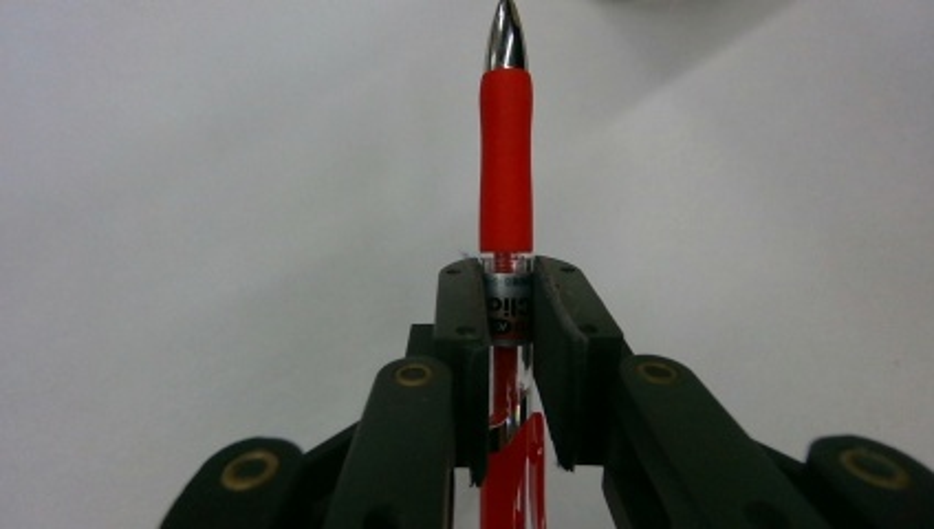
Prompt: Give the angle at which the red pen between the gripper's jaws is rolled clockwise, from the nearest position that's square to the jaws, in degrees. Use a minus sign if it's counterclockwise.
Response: -2

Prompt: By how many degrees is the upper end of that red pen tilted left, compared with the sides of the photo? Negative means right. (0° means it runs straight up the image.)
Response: 2

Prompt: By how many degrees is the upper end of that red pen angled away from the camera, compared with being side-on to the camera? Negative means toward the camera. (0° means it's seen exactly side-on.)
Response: 0

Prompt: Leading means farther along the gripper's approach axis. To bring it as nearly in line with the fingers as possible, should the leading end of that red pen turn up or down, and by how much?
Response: turn it 73° down

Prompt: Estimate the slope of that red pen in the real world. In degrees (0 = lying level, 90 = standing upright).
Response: 13°

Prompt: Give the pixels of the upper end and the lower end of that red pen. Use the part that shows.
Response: [501, 1] and [516, 528]

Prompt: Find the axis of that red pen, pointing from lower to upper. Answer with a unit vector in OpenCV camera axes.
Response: x=-0.03, y=-1.00, z=0.00

